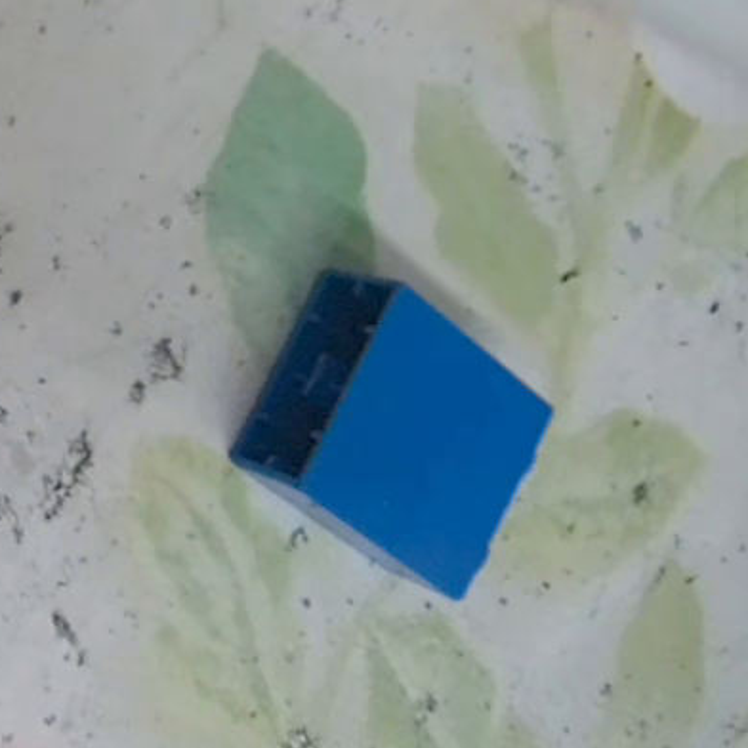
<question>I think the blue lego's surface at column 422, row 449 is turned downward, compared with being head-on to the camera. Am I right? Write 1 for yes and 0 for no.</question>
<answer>1</answer>
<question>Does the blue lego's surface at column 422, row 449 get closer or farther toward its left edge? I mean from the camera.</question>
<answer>closer</answer>
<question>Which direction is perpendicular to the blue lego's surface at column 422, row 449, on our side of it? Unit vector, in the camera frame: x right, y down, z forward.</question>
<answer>x=0.67, y=0.18, z=-0.72</answer>
